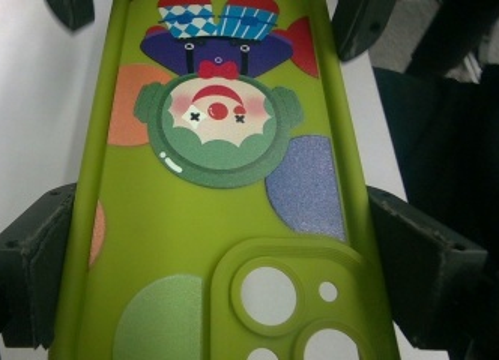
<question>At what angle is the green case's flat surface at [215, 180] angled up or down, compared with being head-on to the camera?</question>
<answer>up by 24°</answer>
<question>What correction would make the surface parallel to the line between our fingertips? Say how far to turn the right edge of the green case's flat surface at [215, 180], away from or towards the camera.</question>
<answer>turn it away from the camera by 1°</answer>
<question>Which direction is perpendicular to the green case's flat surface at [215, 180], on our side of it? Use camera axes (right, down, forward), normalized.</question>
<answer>[0.16, -0.40, -0.90]</answer>
